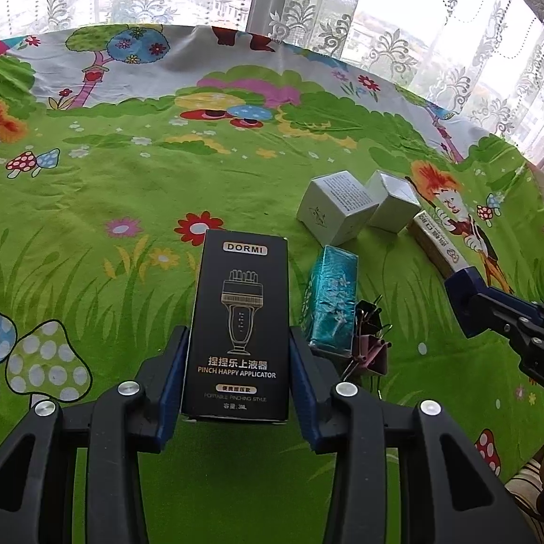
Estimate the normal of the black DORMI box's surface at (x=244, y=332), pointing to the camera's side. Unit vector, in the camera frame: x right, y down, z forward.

[0.21, -0.47, -0.86]

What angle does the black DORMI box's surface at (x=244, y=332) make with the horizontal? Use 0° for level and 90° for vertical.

5 deg

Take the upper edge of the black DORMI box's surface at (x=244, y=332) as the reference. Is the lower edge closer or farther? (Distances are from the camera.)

closer

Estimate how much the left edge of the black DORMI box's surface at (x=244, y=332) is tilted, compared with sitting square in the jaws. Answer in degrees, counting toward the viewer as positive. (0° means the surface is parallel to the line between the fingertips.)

5

